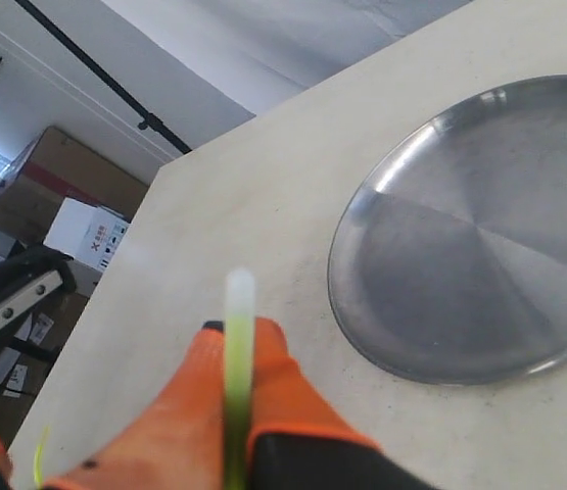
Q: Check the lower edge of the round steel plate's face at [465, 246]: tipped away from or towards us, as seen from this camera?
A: towards us
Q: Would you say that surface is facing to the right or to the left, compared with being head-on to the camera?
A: to the left
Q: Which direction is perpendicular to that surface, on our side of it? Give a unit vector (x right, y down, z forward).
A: x=-0.67, y=-0.51, z=-0.54
